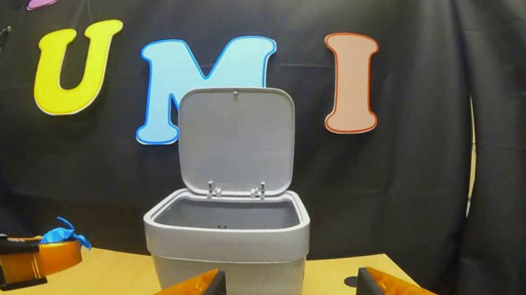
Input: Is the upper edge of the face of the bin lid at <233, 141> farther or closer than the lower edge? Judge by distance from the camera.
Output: closer
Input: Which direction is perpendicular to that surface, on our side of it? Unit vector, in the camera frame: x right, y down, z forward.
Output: [0.04, 0.21, -0.98]
